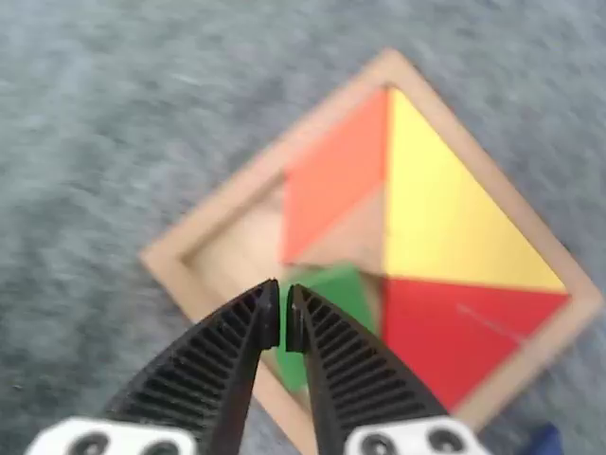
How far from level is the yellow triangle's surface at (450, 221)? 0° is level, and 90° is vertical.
3°
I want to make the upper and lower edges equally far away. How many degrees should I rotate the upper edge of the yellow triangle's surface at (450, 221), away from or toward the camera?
turn it toward the camera by 5°
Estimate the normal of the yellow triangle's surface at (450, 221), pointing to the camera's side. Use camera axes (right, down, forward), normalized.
(0.04, -0.07, -1.00)
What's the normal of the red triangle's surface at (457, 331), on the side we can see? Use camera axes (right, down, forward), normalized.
(0.02, -0.06, -1.00)
